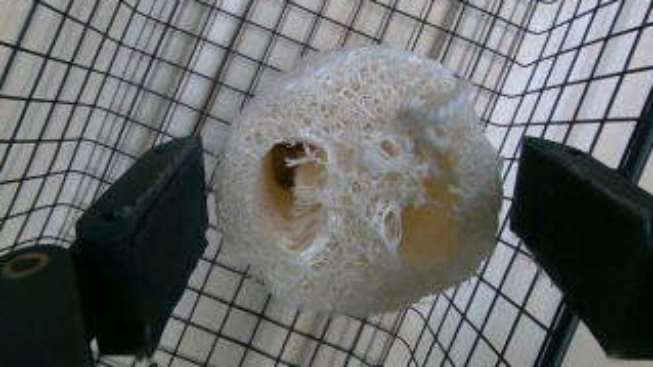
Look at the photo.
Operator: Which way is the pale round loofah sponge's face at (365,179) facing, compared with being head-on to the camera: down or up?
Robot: down
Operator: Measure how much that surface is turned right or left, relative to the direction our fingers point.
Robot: 5° left
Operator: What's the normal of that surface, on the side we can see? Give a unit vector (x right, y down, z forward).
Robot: [-0.08, 0.36, -0.93]
